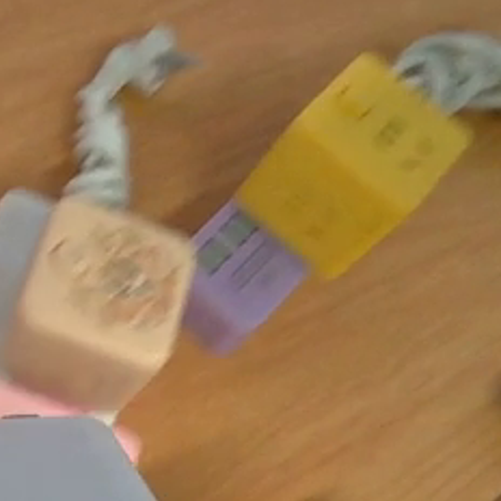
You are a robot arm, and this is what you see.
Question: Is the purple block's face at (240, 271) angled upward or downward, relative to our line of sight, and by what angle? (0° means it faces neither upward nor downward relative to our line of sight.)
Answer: up by 29°

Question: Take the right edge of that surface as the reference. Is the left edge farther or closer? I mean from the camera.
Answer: closer

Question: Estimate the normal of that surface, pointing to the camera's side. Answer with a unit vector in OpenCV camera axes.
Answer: x=0.39, y=-0.46, z=-0.79

